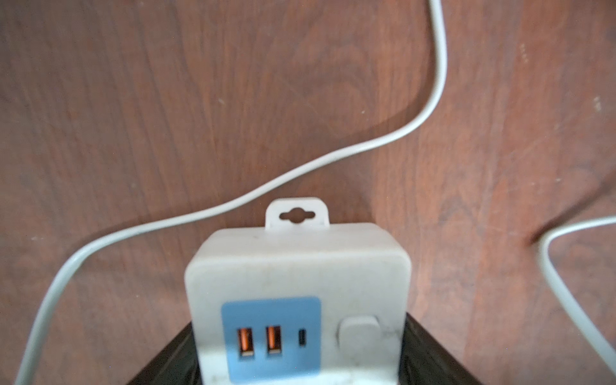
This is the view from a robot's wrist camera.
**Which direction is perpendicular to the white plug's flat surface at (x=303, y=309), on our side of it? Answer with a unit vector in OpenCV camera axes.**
[0.08, 0.12, -0.99]

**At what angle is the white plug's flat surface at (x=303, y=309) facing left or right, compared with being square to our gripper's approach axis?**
Right by 4 degrees.

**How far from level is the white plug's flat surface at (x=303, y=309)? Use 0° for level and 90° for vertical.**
8 degrees.

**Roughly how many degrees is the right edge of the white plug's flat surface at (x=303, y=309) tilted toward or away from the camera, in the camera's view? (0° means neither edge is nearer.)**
Away by 4 degrees.

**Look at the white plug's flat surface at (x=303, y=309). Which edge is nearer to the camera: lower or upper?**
Upper.

